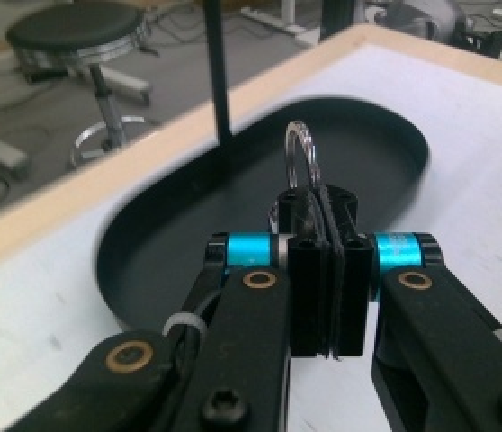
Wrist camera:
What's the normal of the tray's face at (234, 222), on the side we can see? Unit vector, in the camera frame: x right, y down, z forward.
(-0.04, -0.68, -0.73)
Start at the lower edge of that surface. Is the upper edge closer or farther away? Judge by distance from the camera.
farther away
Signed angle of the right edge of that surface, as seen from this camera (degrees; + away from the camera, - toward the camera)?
-5
